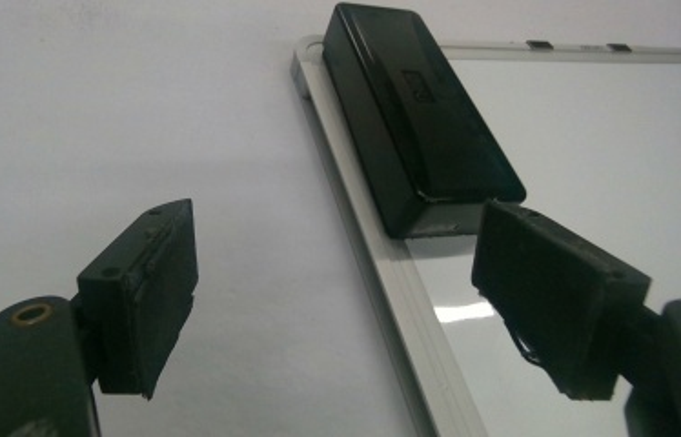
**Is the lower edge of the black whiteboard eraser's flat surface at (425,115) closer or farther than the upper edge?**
closer

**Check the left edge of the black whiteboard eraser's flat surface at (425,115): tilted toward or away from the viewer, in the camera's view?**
toward the viewer

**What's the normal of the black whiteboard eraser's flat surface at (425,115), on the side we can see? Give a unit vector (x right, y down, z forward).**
x=0.27, y=-0.54, z=-0.79

